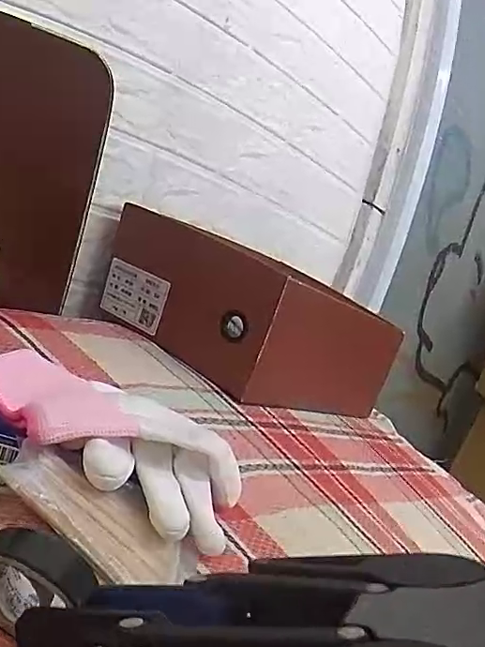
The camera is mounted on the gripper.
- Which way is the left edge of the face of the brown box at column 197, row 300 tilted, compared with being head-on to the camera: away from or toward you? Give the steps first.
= Normal (right, down, forward): (-0.52, -0.09, -0.85)
Result: away from me
